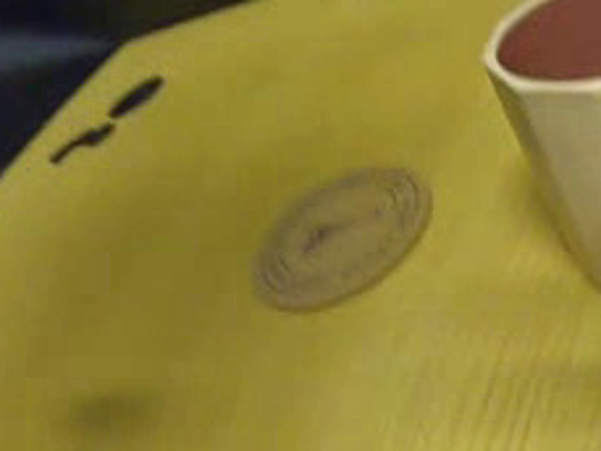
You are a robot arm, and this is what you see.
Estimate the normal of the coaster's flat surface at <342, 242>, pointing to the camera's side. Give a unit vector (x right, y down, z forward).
x=-0.53, y=-0.67, z=-0.51
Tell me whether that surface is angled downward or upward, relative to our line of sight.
Up.
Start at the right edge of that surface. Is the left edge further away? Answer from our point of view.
Yes.
